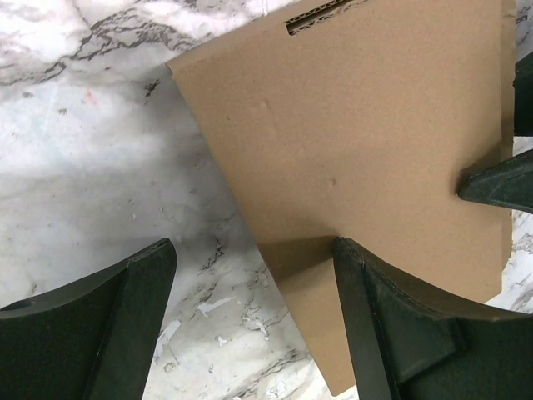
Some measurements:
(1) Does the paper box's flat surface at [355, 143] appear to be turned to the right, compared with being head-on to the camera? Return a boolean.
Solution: True
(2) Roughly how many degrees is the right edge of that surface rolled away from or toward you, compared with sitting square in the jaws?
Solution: 18° away
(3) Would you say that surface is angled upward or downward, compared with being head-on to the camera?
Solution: Down
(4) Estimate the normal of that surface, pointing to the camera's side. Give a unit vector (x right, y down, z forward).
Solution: [0.30, 0.37, -0.88]
